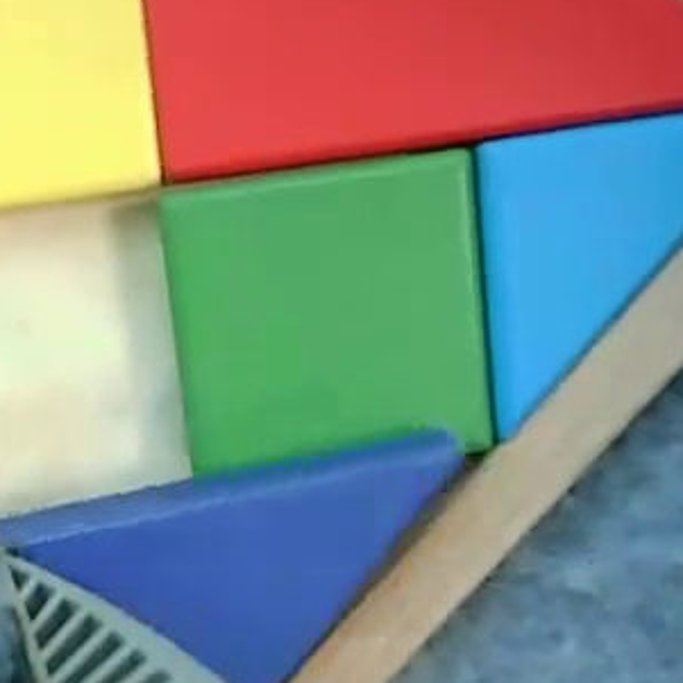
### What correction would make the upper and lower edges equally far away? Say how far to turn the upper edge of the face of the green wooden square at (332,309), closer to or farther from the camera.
turn it 4 degrees farther from the camera

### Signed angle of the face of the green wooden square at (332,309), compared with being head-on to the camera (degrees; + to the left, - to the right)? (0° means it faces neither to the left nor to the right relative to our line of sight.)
-7

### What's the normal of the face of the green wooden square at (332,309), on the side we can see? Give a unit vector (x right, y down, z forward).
(0.13, 0.09, -0.99)

